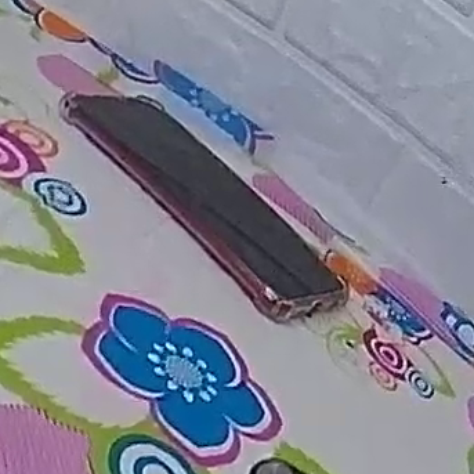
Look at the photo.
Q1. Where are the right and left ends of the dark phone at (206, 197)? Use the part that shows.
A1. (325, 321) and (79, 81)

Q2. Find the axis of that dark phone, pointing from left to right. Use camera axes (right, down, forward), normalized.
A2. (0.67, 0.63, -0.40)

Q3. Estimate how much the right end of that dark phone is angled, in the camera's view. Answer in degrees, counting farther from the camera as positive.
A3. -27

